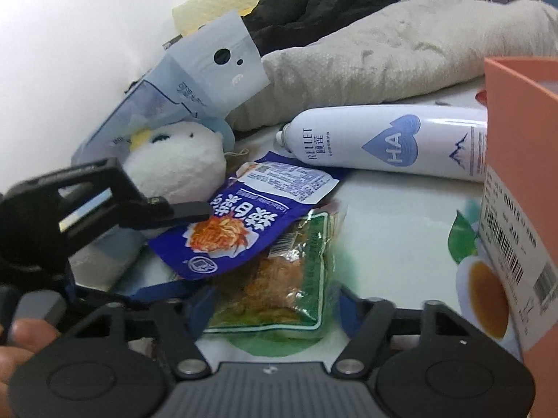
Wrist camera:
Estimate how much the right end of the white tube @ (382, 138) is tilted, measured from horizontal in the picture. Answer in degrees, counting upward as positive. -2
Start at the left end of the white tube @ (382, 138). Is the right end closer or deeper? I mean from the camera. Closer
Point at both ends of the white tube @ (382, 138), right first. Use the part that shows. (487, 147) and (276, 140)
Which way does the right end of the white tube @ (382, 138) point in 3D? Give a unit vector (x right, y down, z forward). [0.79, 0.12, -0.61]
